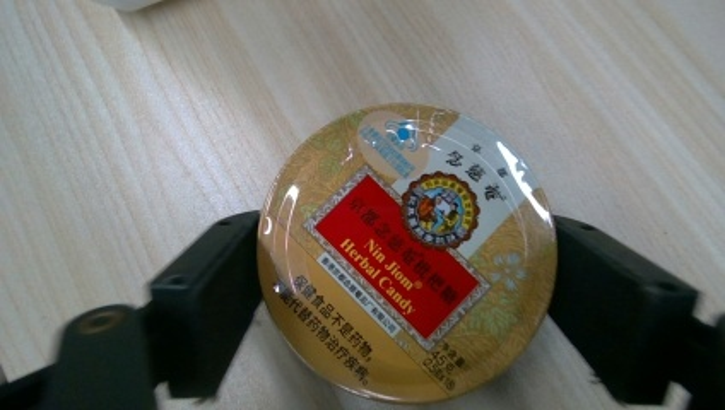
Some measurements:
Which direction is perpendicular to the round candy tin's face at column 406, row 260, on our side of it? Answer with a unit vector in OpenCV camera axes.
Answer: (0.00, -0.11, -0.99)
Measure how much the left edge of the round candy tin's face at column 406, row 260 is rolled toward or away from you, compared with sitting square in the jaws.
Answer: 0 degrees.
